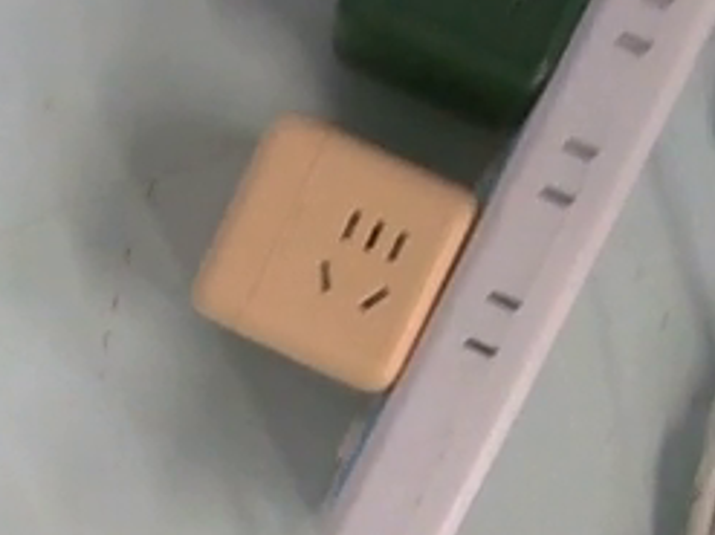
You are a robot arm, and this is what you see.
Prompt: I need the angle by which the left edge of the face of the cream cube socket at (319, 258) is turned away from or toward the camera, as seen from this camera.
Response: toward by 2 deg

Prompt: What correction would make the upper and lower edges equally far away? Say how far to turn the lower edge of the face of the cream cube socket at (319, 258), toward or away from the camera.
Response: turn it away from the camera by 5 deg

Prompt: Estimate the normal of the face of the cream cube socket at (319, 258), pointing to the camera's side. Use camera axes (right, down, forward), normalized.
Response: [0.07, -0.07, -0.99]

